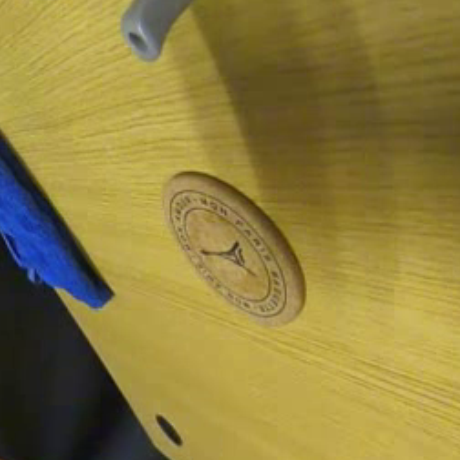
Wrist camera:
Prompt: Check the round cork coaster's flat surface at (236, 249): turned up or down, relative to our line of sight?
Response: down

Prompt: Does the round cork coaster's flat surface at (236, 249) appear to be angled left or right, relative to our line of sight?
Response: left

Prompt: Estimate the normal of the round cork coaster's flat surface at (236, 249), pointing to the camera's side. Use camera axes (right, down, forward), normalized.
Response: [-0.62, 0.61, -0.49]

